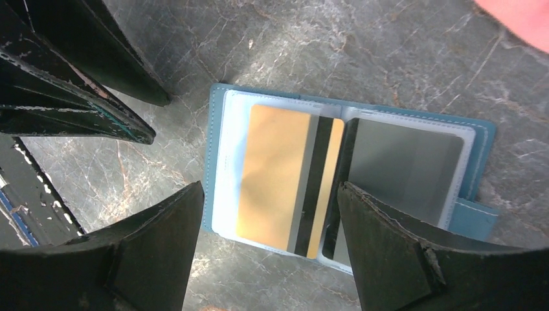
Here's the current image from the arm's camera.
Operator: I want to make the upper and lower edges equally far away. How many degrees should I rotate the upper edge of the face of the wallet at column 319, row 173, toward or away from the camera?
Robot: turn it 14 degrees away from the camera
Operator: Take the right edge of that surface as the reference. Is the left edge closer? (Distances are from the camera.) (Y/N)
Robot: N
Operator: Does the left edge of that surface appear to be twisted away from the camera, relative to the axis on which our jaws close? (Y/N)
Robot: Y
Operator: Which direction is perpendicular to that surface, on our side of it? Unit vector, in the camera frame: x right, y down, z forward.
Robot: (-0.30, 0.18, -0.94)
